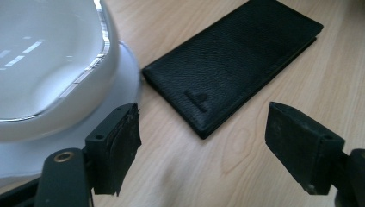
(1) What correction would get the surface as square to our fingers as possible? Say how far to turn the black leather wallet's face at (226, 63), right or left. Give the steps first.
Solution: Normal (right, down, forward): [-0.03, -0.46, -0.89]
Fingers: [0.00, -0.30, 0.95]
Result: turn it right by 2°
